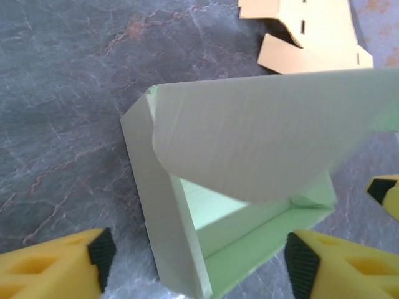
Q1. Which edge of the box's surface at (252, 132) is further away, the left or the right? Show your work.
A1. Normal (right, down, forward): x=-0.72, y=-0.20, z=-0.67
Result: left

